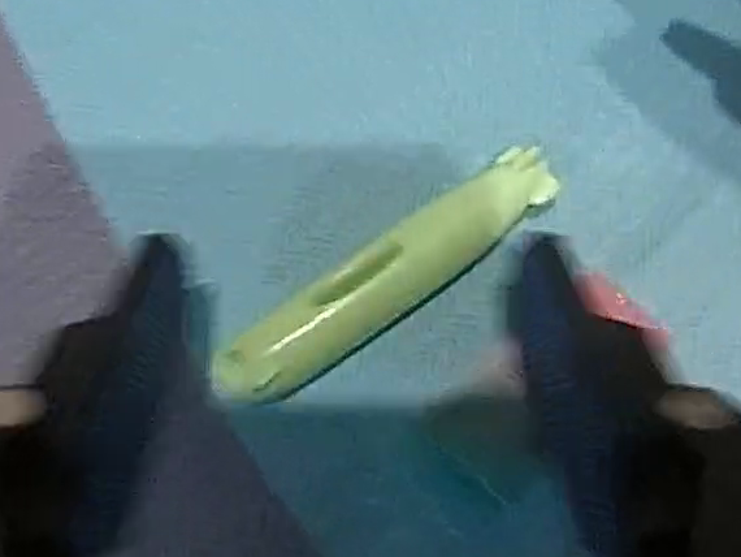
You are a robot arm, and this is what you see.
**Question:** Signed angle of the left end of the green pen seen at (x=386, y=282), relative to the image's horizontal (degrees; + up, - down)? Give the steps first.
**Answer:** Ends: left (x=219, y=396); right (x=547, y=161)
Result: -36

